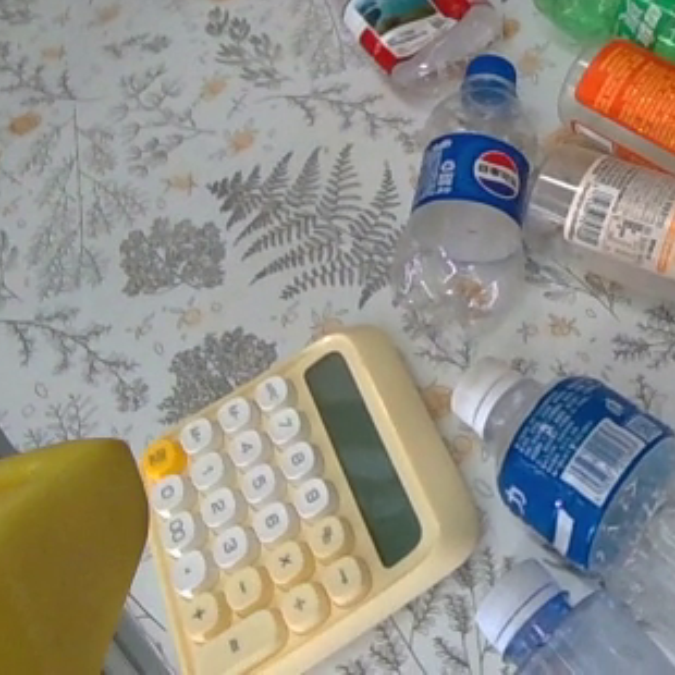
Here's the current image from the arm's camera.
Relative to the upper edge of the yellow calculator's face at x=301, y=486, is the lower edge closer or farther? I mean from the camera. closer
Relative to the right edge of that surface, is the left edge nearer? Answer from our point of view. no
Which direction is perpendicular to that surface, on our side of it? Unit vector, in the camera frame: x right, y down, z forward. (-0.33, -0.45, -0.83)
